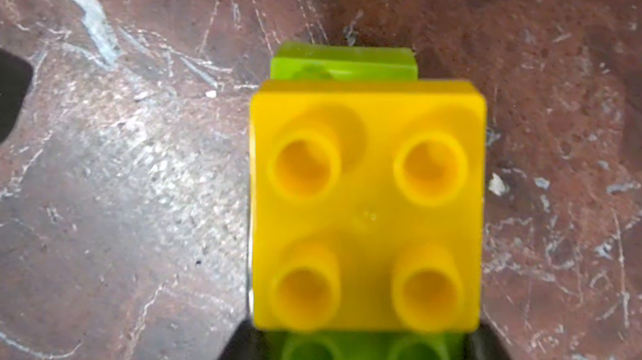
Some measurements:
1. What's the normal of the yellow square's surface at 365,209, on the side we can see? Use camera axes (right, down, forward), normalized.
x=-0.05, y=0.28, z=-0.96
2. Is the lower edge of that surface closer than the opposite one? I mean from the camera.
No.
